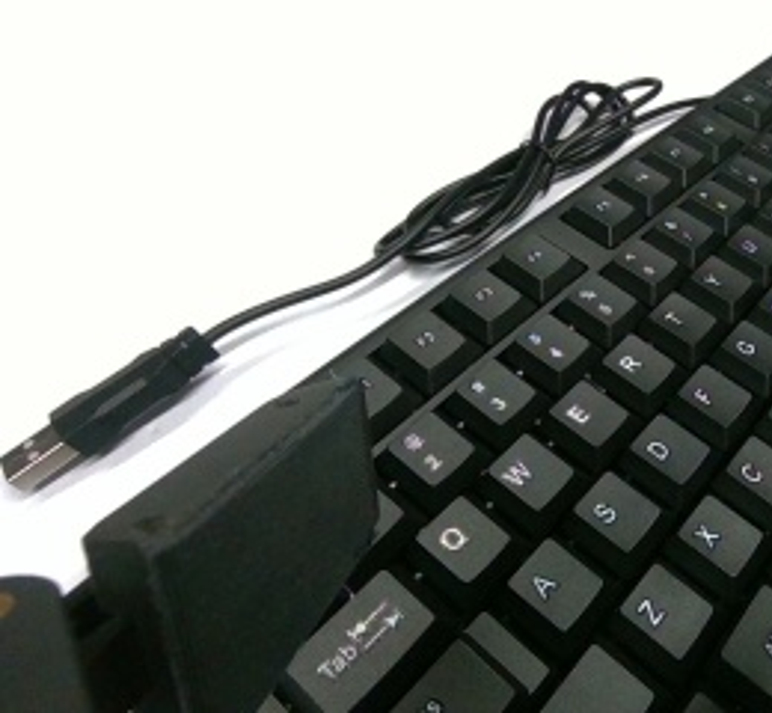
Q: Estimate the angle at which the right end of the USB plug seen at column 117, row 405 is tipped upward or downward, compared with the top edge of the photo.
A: Up by 35 degrees.
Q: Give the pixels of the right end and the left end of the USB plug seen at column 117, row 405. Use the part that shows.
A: column 207, row 341 and column 7, row 481
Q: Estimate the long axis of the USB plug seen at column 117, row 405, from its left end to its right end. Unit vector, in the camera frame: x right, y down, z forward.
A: [0.72, -0.65, 0.25]
